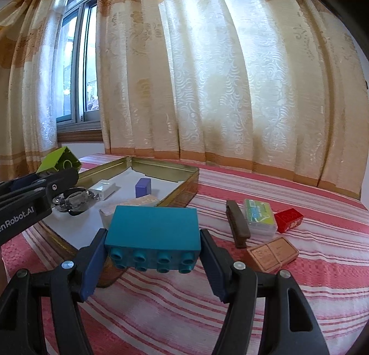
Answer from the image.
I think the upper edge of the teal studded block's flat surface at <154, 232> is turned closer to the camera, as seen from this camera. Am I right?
no
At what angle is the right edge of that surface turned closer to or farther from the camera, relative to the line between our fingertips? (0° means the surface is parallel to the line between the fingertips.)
closer by 2 degrees
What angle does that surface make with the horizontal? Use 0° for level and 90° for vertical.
12 degrees
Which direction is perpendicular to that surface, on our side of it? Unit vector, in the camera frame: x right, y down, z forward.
x=0.08, y=-0.83, z=-0.55
